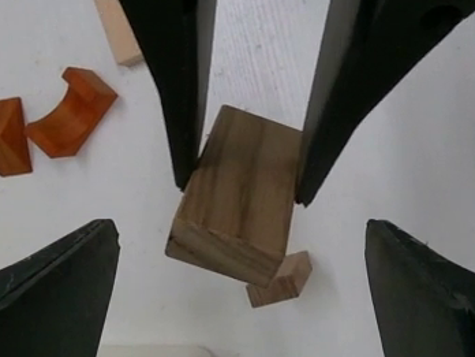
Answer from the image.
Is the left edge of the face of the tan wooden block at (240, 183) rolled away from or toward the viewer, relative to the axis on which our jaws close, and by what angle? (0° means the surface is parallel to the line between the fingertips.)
Toward by 16°

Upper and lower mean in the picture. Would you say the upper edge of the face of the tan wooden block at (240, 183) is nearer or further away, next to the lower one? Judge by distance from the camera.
Further away

